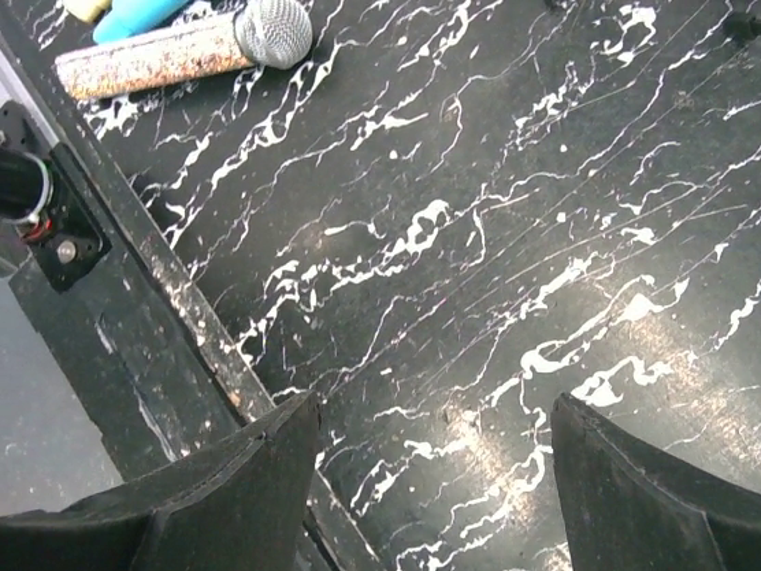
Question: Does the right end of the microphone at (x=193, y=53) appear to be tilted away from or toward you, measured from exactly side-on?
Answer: Toward.

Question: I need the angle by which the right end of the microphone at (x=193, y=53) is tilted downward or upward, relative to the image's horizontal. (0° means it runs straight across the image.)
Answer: 11 deg up.

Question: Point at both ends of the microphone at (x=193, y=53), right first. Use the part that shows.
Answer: (x=312, y=29) and (x=59, y=78)

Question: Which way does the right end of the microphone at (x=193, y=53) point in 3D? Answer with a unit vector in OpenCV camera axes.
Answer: (0.91, -0.02, -0.41)

